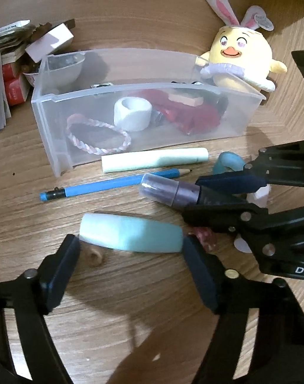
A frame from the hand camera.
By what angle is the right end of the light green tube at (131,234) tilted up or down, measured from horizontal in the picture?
Down by 8 degrees
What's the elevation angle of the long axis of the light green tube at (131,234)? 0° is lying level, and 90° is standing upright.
0 degrees
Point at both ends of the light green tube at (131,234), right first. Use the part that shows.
(183,240) and (79,226)
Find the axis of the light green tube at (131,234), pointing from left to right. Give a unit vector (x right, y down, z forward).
x=0.99, y=0.14, z=0.10
